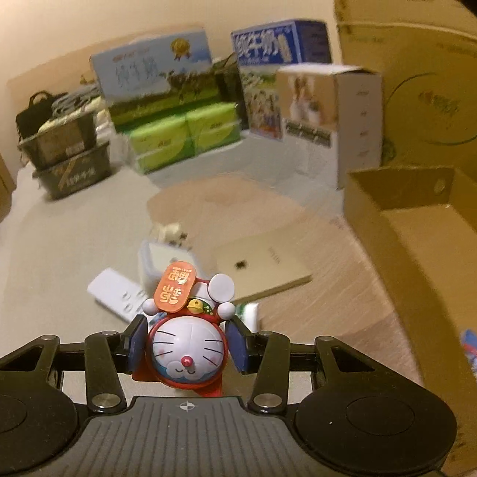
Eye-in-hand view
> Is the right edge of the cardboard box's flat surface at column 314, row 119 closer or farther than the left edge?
closer
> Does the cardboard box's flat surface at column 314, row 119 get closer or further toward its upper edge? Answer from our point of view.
closer
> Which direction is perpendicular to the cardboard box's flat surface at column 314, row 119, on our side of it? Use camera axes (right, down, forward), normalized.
(-0.85, 0.39, -0.36)
